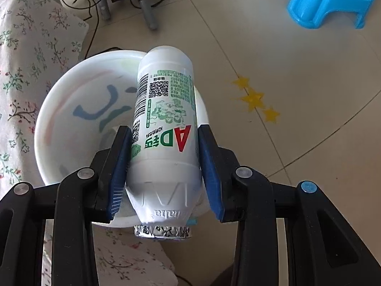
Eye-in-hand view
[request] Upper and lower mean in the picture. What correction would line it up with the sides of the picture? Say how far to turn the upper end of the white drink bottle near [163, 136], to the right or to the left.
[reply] turn it to the left by 2°
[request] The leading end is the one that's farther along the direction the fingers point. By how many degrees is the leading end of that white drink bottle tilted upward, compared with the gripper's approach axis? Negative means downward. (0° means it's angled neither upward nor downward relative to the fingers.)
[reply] 33
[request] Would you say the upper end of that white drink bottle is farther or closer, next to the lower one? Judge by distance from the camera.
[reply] farther
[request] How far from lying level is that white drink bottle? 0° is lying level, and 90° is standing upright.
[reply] 15°
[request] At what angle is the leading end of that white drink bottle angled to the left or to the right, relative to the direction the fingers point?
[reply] to the right by 2°
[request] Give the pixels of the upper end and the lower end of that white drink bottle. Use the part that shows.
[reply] [166, 46] and [159, 225]
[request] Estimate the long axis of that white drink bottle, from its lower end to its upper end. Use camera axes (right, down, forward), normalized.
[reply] [-0.03, -0.91, 0.42]
